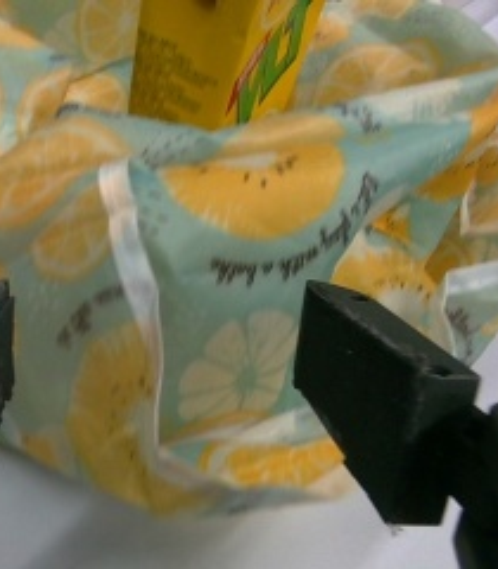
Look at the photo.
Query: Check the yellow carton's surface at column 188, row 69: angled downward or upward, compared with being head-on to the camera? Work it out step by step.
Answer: Normal (right, down, forward): x=-0.42, y=0.56, z=-0.72
Result: Downward.
